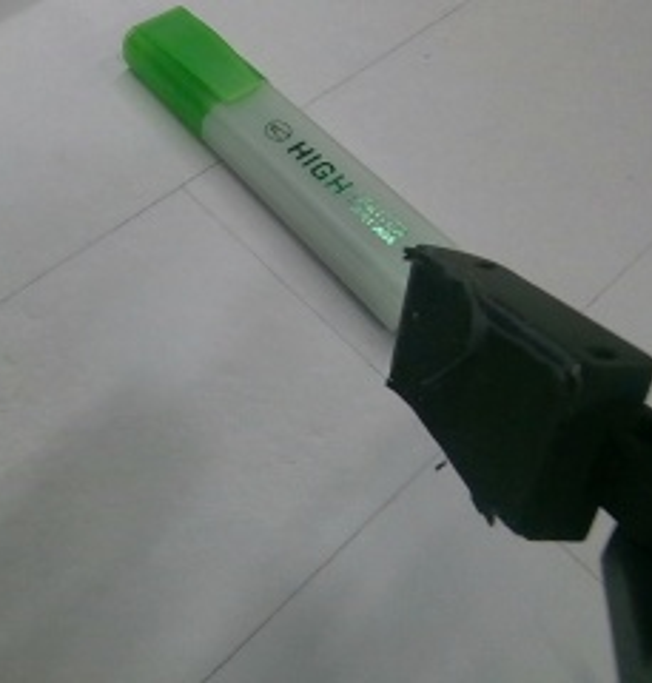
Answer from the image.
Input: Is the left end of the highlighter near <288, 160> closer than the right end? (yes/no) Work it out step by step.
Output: Ends: left <139, 21>; right <433, 297>
Axis, right to left (right, down, forward): [-0.66, -0.73, 0.17]
Result: No.
